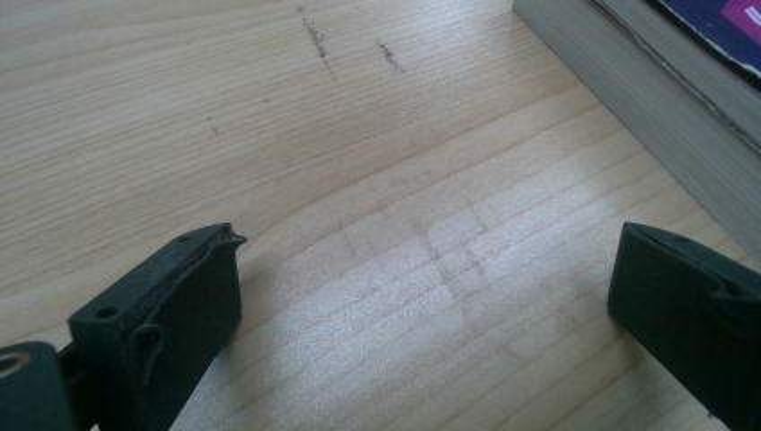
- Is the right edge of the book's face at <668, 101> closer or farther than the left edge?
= closer
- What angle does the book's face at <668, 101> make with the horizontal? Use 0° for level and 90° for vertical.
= 89°
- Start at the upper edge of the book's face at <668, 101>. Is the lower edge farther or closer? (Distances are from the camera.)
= farther
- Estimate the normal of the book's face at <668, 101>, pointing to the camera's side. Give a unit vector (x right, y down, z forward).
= x=-0.90, y=0.40, z=-0.18
